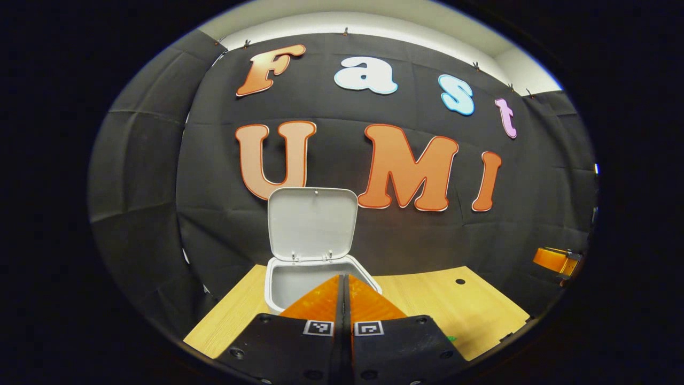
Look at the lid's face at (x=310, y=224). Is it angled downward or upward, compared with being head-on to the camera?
Down.
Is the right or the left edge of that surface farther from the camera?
Right.
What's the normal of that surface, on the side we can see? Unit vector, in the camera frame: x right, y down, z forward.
x=0.32, y=0.22, z=-0.92
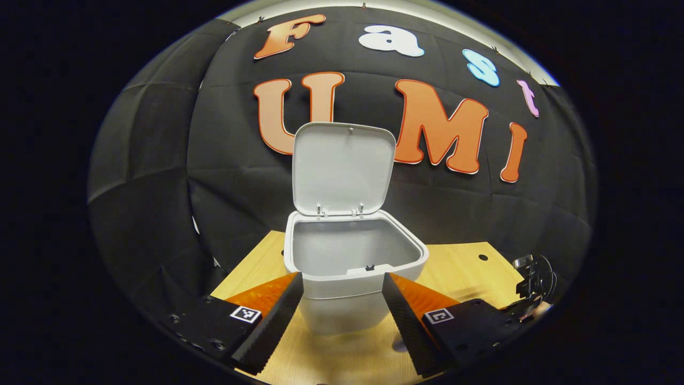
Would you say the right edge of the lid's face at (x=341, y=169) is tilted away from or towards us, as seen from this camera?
Away.
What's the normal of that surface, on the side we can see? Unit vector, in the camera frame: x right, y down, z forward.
x=0.24, y=0.38, z=-0.89
